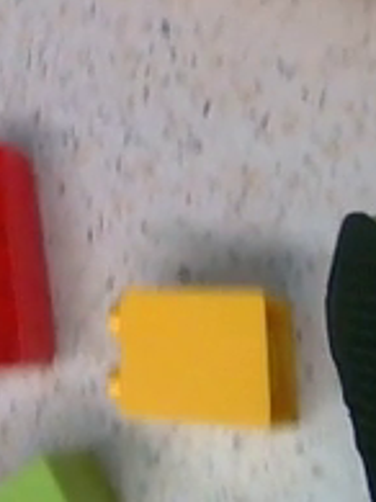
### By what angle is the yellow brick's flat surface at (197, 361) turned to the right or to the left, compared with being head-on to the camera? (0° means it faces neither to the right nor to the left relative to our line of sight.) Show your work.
Normal (right, down, forward): (-0.28, -0.10, -0.95)
Result: 16 deg to the left

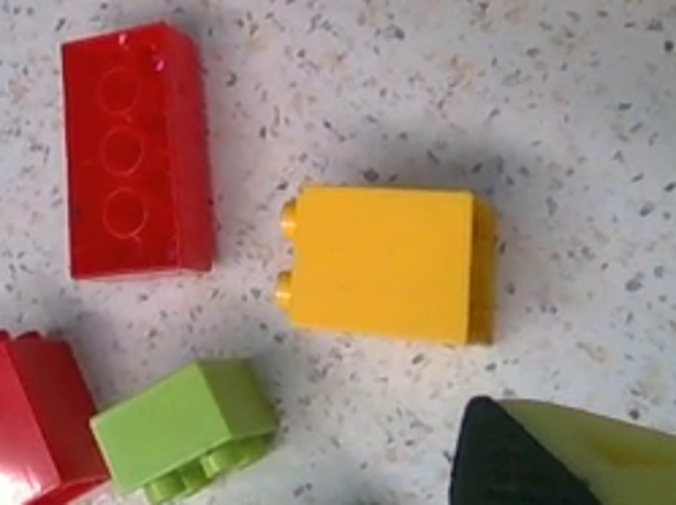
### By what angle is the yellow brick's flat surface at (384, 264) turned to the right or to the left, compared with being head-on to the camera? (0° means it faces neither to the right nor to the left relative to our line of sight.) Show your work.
Normal (right, down, forward): (-0.28, -0.08, -0.96)
Result: 14 deg to the left

